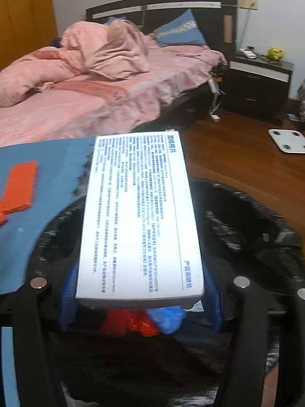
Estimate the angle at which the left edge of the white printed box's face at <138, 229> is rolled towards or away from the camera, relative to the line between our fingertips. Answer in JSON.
{"direction": "away", "degrees": 5}
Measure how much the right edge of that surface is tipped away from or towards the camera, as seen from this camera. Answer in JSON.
{"direction": "towards", "degrees": 5}
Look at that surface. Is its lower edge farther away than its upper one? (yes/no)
no
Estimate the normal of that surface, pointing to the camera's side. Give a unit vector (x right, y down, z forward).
[-0.04, -0.53, -0.85]
